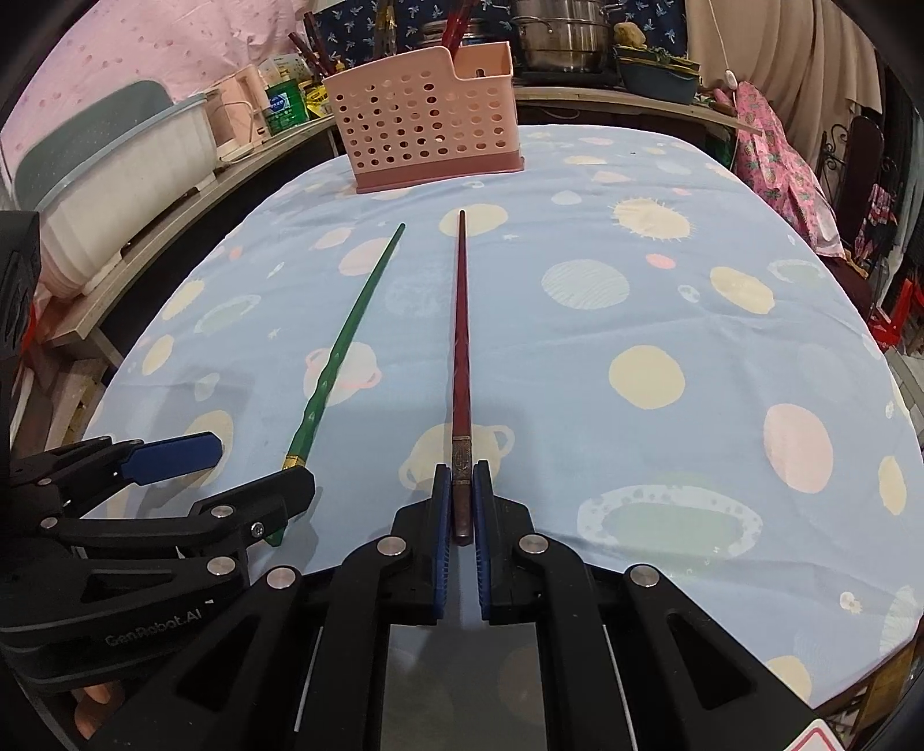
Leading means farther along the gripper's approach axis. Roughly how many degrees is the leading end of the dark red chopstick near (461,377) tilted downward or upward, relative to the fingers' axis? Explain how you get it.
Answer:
Ends: upper (461,211); lower (461,545)
Axis, lower to upper (right, down, forward): (0.00, -0.76, 0.65)
Fingers: (0.00, -0.22, 0.98)
Result: upward by 37°
